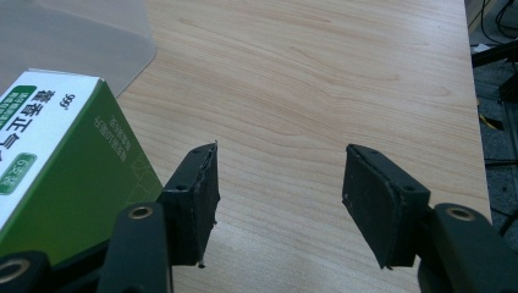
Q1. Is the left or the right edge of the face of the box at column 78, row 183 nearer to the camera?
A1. Left

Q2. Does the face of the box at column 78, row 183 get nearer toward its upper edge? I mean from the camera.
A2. Yep

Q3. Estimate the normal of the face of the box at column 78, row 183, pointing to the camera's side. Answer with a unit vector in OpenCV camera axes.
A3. [0.99, 0.13, -0.04]

